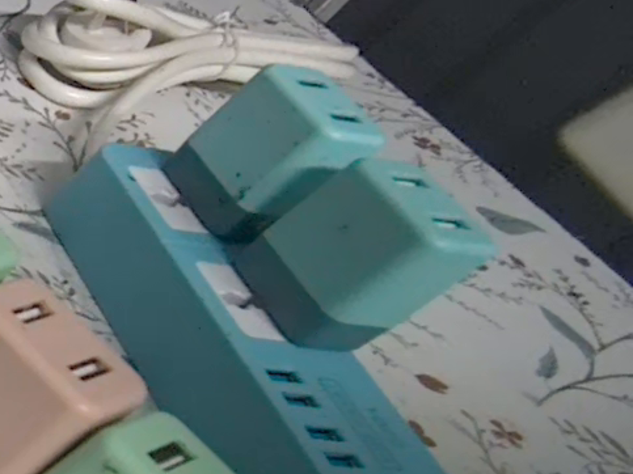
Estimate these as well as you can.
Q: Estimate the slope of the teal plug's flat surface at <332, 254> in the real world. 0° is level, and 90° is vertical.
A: 90°
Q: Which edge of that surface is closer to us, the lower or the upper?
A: lower
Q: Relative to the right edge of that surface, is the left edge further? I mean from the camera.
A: yes
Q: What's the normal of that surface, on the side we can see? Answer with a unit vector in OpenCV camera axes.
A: [-0.60, -0.16, -0.78]
